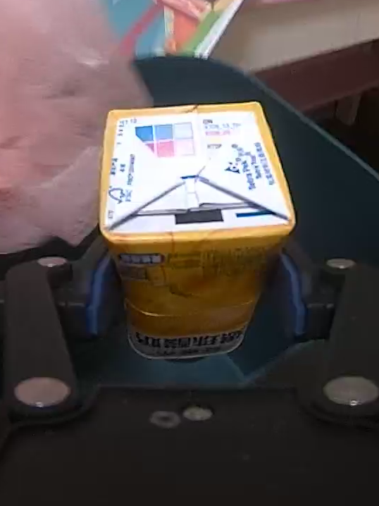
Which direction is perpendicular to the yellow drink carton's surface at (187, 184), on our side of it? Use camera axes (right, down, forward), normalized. [-0.03, -0.57, -0.82]
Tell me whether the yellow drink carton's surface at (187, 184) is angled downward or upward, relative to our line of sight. Upward.
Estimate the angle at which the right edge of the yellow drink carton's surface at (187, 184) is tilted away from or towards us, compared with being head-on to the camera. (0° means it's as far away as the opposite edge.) 3 degrees towards us.
